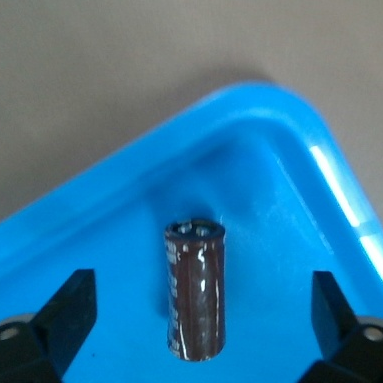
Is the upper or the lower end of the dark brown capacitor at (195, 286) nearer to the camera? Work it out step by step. Ends: upper (192, 219); lower (198, 360)
Axis, lower to upper (right, down, forward): x=-0.05, y=-0.97, z=-0.25
Result: the upper end
